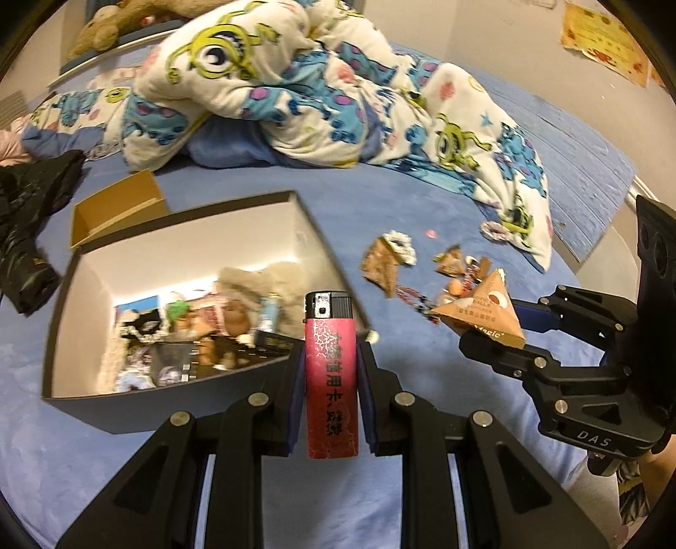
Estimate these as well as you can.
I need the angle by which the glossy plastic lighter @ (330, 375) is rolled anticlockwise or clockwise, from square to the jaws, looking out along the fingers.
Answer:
4° anticlockwise
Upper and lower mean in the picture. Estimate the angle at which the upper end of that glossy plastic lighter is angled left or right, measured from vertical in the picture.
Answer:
3° left
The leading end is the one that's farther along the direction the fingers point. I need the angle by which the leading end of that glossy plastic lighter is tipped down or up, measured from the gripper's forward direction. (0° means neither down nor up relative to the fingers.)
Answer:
57° up
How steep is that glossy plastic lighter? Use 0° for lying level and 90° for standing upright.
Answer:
22°
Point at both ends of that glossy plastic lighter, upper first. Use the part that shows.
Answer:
(326, 291) and (334, 458)
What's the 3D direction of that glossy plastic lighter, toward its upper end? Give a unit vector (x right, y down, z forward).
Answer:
[-0.06, -0.94, 0.33]
